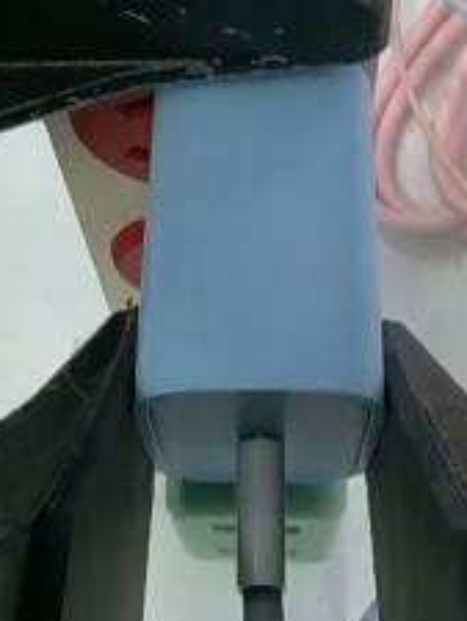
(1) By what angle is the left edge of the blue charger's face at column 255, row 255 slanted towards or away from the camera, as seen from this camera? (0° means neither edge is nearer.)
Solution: away by 3 degrees
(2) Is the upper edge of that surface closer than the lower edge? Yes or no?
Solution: no
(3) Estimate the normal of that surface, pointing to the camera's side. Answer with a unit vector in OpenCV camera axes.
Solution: (-0.08, -0.20, -0.98)
